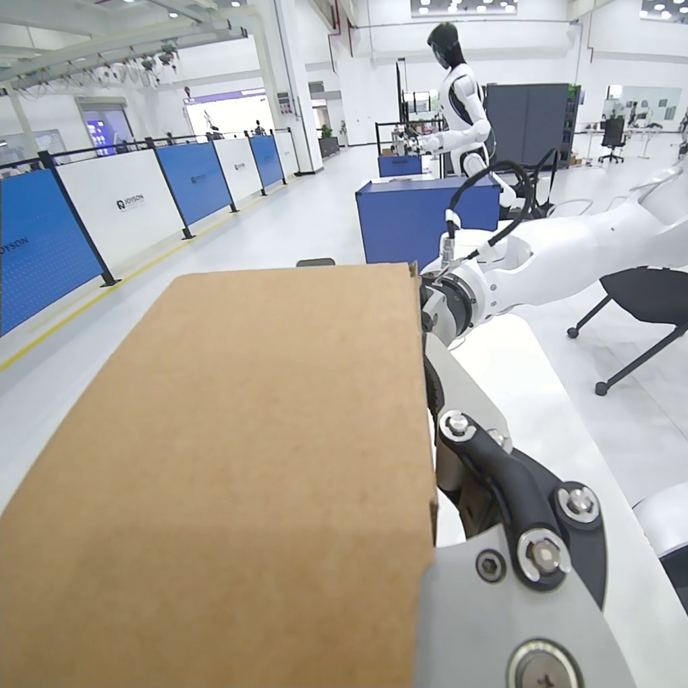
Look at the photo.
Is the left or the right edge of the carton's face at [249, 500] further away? The left edge
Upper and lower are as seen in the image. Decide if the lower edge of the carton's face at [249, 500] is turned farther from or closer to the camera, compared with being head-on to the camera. Closer to the camera
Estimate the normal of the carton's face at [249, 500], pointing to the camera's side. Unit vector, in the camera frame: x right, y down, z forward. [-0.13, -0.67, -0.73]
